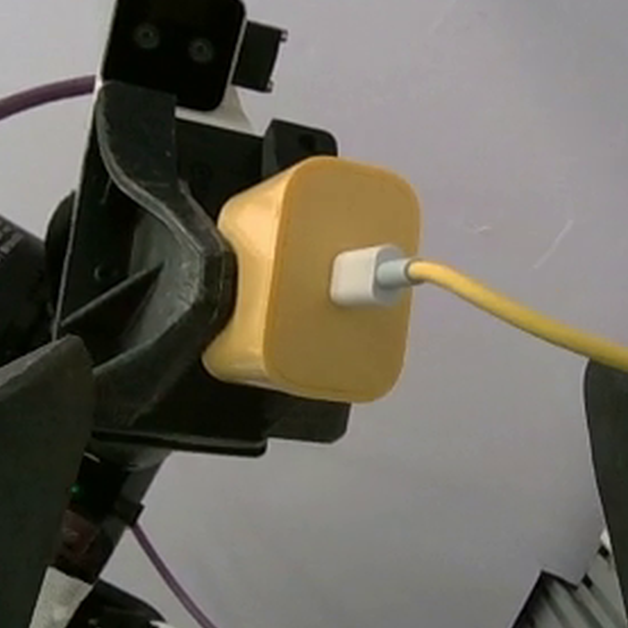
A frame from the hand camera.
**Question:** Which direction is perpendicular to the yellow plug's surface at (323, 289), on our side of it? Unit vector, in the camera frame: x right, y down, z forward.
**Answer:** (0.33, -0.01, -0.94)

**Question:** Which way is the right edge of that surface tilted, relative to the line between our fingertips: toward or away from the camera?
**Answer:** Away

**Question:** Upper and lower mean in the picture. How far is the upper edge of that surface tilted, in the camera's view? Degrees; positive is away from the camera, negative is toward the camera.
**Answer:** 2

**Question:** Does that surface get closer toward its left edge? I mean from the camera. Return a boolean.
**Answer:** True

